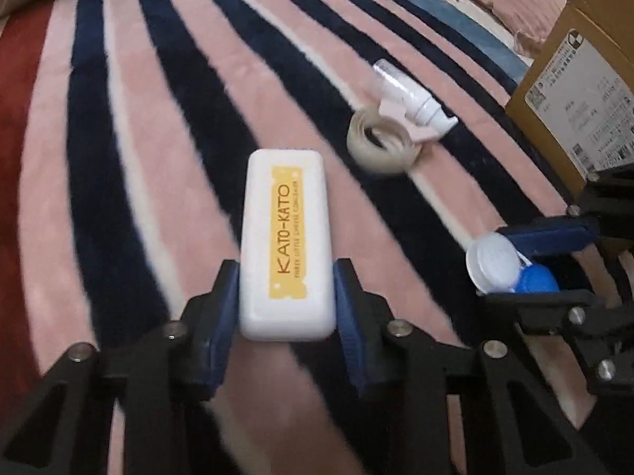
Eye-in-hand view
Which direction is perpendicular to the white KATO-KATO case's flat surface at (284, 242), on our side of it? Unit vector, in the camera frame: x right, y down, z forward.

[0.10, -0.47, -0.88]

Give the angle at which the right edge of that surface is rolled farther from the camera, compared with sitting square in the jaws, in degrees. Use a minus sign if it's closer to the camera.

0

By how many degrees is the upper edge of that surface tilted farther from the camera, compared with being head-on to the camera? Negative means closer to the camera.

27

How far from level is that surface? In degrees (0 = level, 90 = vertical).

5°

